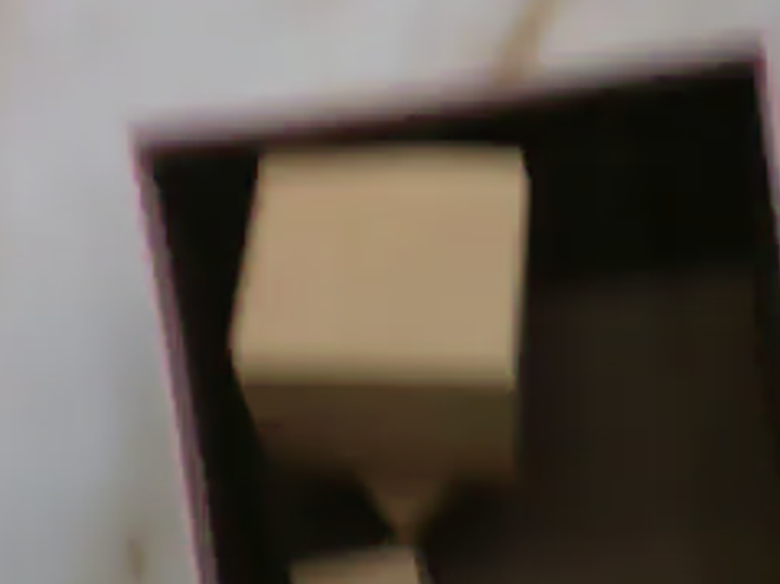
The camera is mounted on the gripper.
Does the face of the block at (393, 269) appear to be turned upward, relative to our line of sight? yep
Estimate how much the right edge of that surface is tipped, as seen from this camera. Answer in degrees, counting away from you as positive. -8
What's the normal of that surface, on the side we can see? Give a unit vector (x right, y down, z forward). x=-0.12, y=-0.45, z=-0.88
